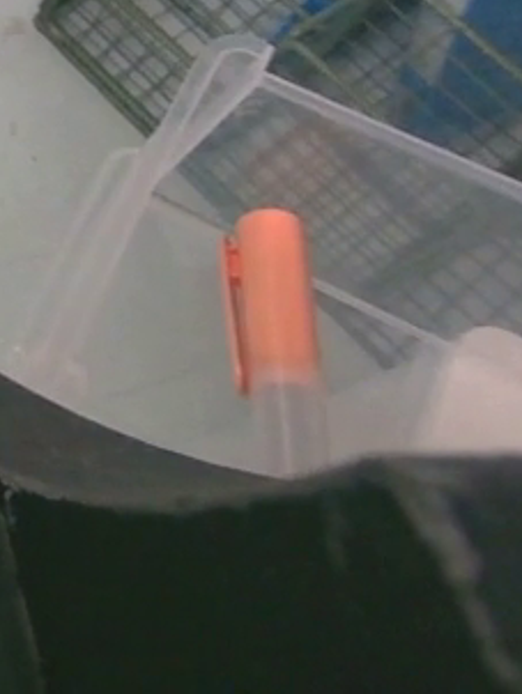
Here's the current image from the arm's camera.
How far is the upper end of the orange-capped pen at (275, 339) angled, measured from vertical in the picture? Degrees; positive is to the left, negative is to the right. 7
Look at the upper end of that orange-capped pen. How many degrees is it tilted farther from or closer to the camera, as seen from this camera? Farther from the camera by 23°
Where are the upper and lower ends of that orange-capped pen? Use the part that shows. (259, 210) and (293, 474)
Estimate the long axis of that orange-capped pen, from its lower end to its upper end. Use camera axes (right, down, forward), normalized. x=-0.05, y=-0.92, z=0.38
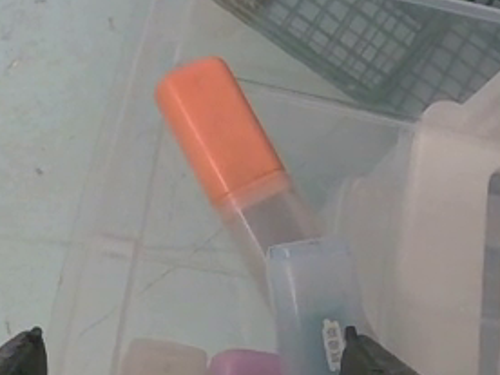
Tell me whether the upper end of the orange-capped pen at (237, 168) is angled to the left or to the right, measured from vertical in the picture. To the left
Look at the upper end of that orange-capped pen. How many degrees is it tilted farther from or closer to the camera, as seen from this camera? Farther from the camera by 14°
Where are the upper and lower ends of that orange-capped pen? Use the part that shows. (180, 65) and (294, 269)
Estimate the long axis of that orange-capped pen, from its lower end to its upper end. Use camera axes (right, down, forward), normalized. x=-0.48, y=-0.85, z=0.21
